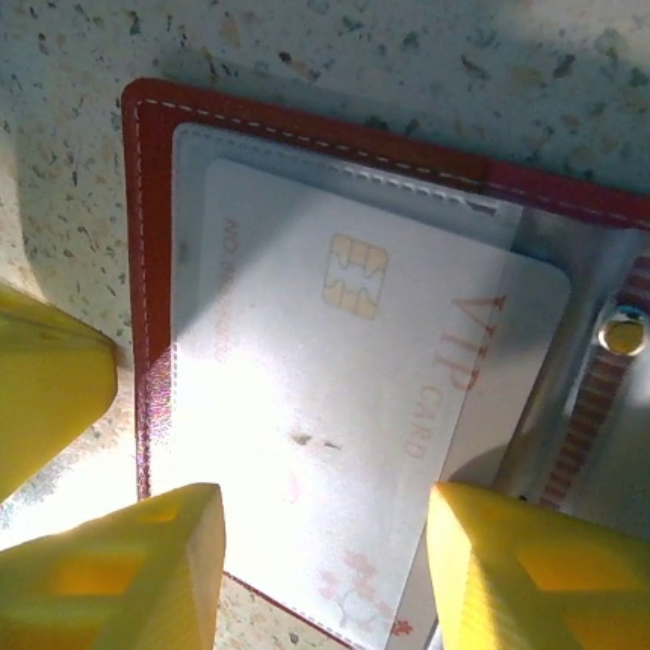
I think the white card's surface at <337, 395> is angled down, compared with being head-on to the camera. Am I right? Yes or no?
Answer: yes
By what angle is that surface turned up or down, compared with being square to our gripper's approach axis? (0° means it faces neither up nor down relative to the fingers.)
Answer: up by 2°
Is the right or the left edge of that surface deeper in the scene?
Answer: left
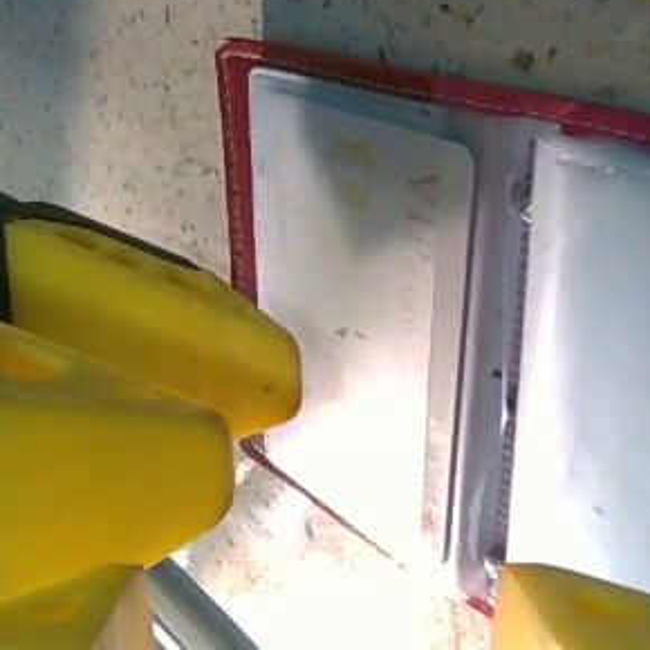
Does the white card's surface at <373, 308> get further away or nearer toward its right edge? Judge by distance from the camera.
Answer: nearer
